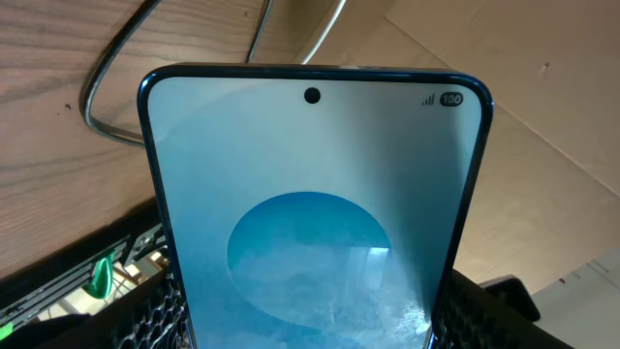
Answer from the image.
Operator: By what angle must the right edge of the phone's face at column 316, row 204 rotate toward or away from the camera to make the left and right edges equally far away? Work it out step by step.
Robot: Normal (right, down, forward): (-0.04, 0.39, -0.92)
Result: Turn it 1° away from the camera.
